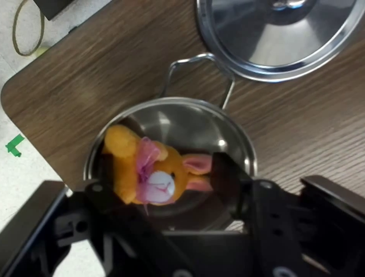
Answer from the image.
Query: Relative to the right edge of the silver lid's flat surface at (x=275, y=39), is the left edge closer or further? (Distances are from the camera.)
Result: Closer.
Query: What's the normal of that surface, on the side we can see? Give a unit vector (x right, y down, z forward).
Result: [0.18, 0.34, -0.92]
